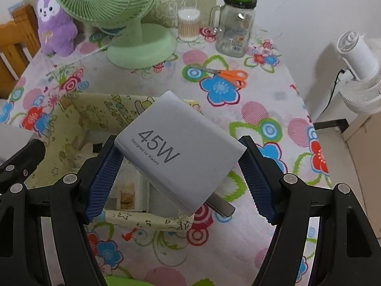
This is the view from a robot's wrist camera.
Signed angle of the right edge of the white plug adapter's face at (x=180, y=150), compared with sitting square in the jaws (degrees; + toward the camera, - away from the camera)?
1

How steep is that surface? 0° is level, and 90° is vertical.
8°

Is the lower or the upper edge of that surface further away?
Upper

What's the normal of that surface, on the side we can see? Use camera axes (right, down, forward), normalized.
[0.04, -0.31, -0.95]

